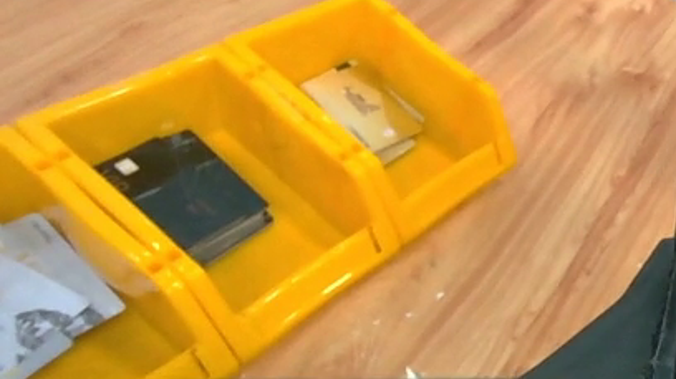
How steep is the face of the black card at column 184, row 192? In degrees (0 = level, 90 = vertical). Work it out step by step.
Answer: Normal (right, down, forward): [0.06, -0.59, -0.80]
Up: [0.04, -0.57, -0.82]
Result: 2 degrees
